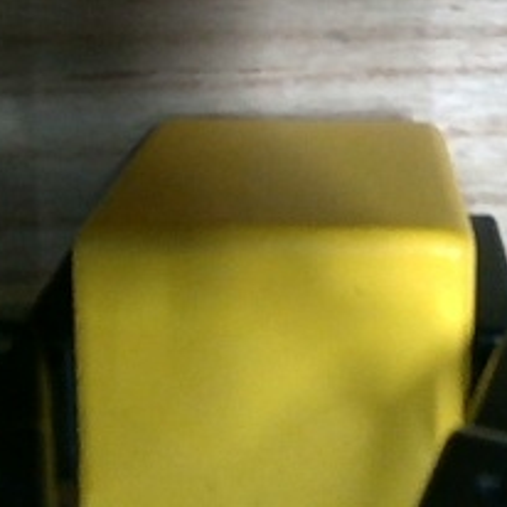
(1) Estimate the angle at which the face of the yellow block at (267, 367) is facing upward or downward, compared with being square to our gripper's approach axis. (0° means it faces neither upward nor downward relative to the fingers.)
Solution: Upward by 4 degrees.
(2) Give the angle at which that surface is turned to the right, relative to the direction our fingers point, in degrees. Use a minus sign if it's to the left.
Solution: 3
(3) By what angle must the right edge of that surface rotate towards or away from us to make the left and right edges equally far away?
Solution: Turn it away from us by 2 degrees.
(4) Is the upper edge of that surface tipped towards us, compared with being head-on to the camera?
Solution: Yes.
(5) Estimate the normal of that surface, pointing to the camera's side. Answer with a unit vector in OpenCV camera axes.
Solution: x=-0.05, y=0.38, z=-0.92
